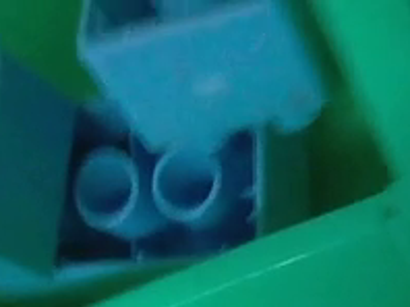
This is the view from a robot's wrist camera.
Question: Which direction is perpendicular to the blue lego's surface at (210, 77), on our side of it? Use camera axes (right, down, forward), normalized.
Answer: (-0.04, 0.73, -0.68)

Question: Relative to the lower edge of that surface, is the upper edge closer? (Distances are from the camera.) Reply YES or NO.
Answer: YES

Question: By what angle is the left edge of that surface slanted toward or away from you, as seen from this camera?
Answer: Away by 3 deg.

